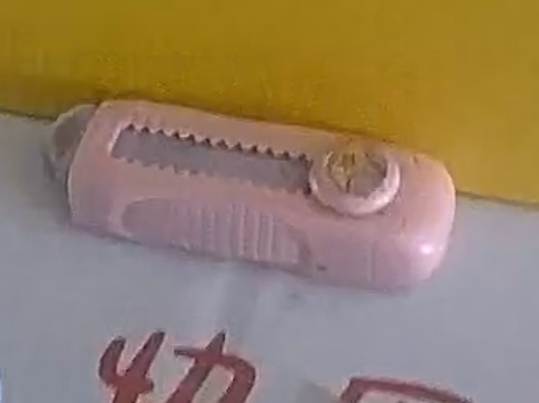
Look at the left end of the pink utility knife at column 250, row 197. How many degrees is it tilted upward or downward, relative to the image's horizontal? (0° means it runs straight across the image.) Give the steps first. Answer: Ends: left column 49, row 154; right column 451, row 237
Result: 12 deg up
